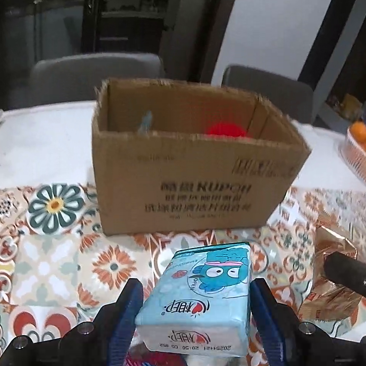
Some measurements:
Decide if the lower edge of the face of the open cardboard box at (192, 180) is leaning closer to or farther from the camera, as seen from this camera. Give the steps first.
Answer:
Normal (right, down, forward): x=0.16, y=0.70, z=-0.69
Result: Farther
